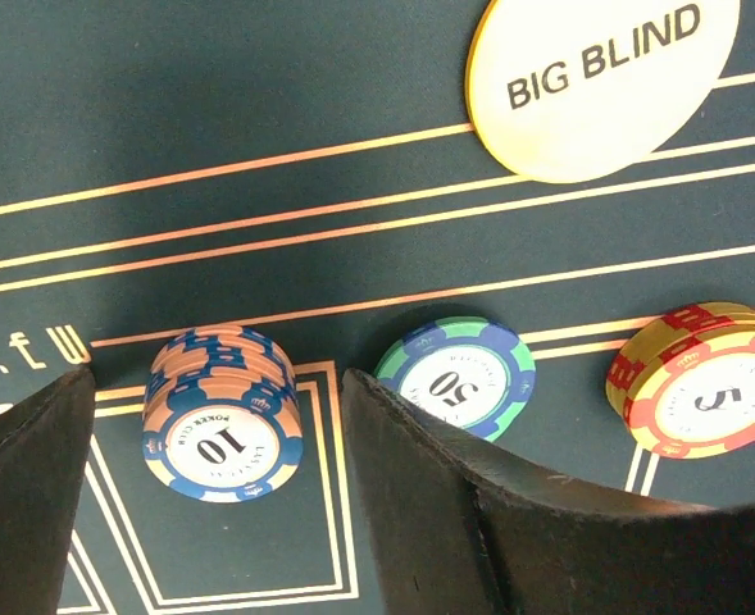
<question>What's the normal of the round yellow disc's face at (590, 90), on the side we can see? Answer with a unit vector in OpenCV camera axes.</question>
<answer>[0.20, 0.51, -0.84]</answer>
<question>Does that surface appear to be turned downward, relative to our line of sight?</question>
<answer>yes</answer>
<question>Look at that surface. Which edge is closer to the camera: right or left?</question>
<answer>left</answer>
